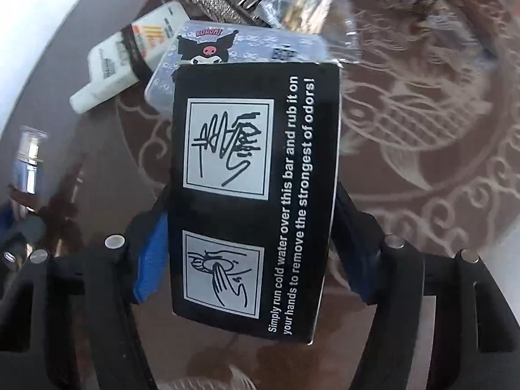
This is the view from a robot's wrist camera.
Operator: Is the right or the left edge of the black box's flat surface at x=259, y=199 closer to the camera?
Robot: the right edge
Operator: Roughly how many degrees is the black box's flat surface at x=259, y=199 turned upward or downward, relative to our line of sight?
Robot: 11° downward
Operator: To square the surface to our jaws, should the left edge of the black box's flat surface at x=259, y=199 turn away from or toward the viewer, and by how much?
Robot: turn it 15° toward the viewer
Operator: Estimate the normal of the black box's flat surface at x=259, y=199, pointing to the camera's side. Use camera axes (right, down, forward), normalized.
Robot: (-0.23, 0.16, -0.96)
